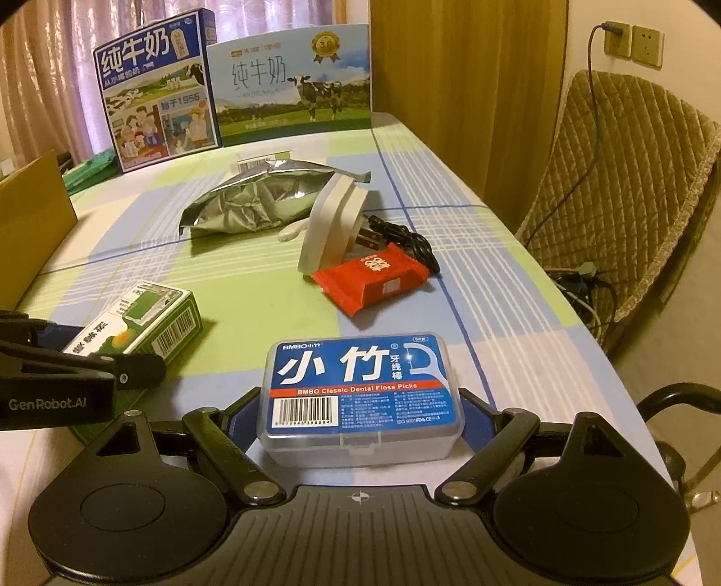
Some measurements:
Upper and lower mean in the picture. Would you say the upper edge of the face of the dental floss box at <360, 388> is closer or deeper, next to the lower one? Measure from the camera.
deeper
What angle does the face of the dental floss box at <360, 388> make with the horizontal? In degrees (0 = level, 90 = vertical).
1 degree
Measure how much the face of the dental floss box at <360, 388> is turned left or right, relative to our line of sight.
left by 1 degree
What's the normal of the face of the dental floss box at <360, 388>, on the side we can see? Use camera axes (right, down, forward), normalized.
x=-0.02, y=-0.75, z=-0.66
